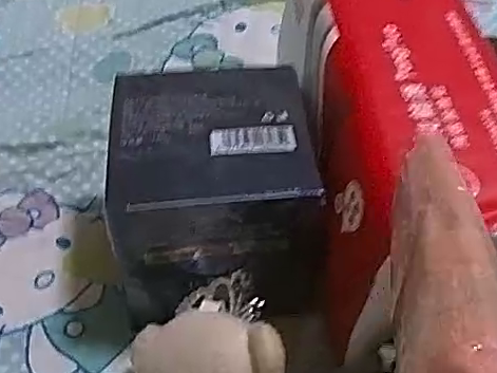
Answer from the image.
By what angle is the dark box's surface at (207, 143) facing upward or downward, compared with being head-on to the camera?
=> upward by 46°
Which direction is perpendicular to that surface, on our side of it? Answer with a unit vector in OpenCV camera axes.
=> [0.03, -0.67, -0.74]
